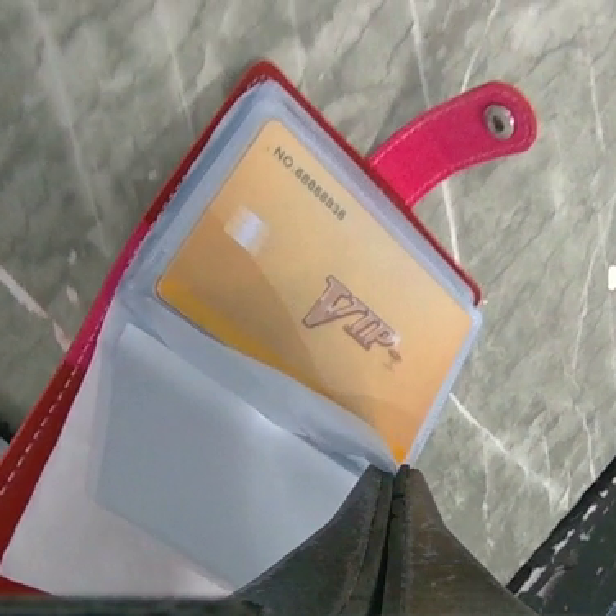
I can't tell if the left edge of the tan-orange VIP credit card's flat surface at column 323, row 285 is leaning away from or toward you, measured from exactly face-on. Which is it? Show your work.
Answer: Normal (right, down, forward): (0.49, -0.08, -0.87)
Result: Toward
